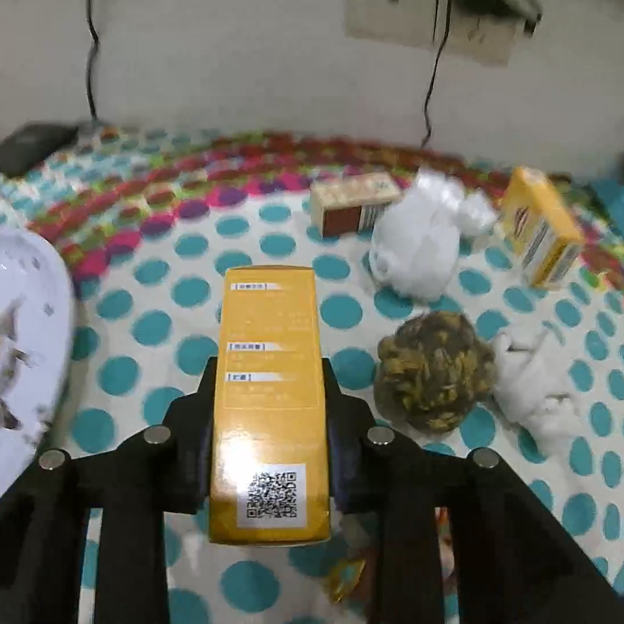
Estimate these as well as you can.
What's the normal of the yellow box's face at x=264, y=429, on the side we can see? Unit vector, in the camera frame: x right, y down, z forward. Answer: (0.09, -0.56, -0.82)
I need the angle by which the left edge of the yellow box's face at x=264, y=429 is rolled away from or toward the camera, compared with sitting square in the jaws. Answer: 2° away
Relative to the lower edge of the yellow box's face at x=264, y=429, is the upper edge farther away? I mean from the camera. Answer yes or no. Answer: Yes
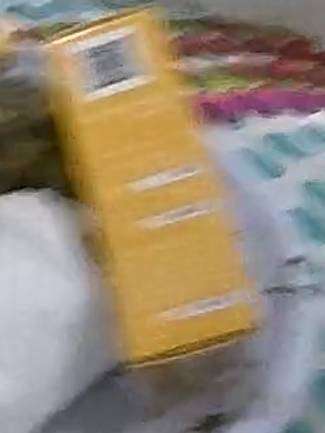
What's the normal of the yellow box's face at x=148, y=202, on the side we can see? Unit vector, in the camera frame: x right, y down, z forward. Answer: (-0.02, -0.34, -0.94)
